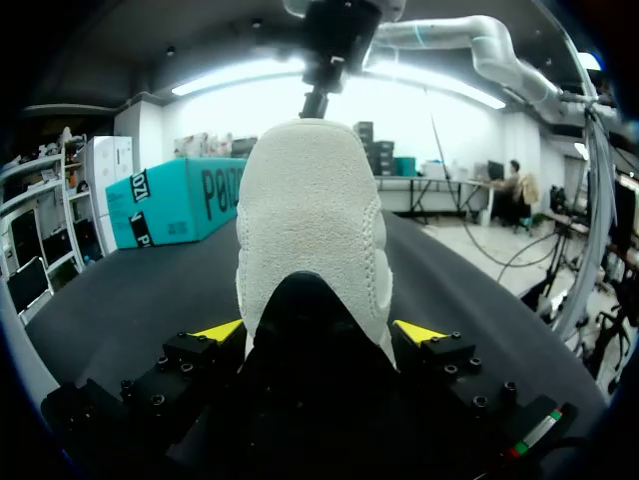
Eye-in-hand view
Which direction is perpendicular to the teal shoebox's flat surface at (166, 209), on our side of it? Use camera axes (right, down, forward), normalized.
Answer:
[0.05, 0.35, -0.94]
